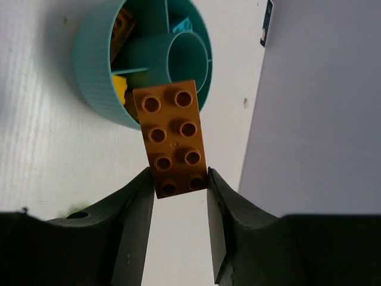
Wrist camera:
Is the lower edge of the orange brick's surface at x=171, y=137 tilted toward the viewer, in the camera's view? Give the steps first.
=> Normal (right, down, forward): (0.12, 0.26, -0.96)
Result: No
